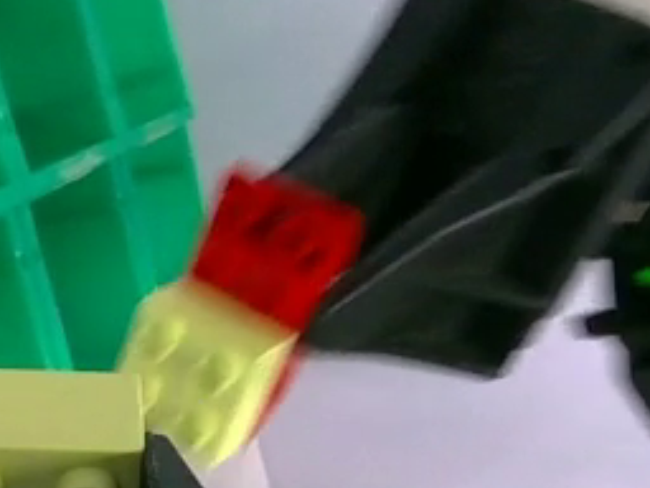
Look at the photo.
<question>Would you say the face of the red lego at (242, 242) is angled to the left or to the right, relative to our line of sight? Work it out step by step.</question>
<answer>Normal (right, down, forward): x=-0.21, y=-0.20, z=-0.96
Result: left</answer>
